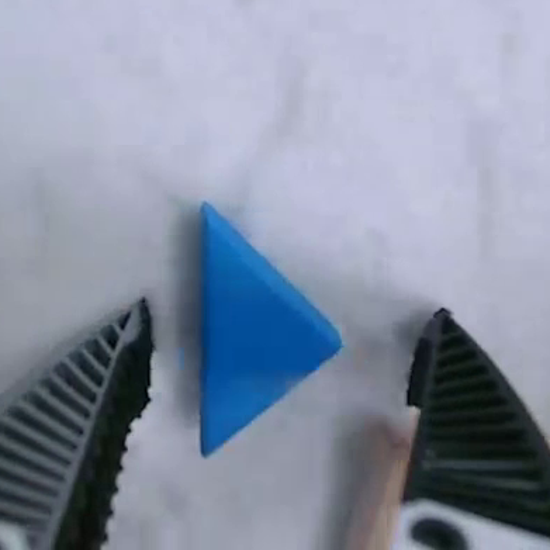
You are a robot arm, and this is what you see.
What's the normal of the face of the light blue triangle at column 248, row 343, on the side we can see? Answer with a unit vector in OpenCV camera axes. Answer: x=0.11, y=0.29, z=-0.95
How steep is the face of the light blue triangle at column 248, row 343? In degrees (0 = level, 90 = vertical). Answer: 4°
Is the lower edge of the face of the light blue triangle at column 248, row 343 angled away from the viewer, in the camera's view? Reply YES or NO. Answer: YES
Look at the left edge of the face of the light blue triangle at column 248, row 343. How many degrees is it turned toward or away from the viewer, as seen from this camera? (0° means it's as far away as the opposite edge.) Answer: Toward by 4°
